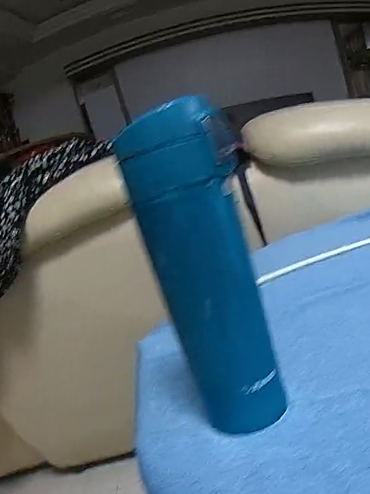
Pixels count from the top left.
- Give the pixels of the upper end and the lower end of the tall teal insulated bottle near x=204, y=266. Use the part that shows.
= x=156, y=104 and x=255, y=432
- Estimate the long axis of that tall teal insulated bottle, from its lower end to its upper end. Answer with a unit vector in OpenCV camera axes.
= [-0.30, -0.93, -0.23]
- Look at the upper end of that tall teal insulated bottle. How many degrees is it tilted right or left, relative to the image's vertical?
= left by 17 deg
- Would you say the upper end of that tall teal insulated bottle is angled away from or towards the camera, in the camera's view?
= towards
